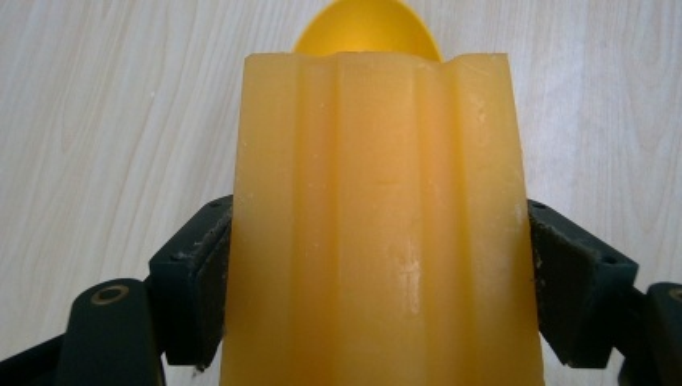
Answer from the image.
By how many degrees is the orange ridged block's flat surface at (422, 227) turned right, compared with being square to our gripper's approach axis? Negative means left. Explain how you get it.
Normal (right, down, forward): (0.04, -0.16, -0.99)
Fingers: (0.00, -0.30, 0.95)
Result: 3
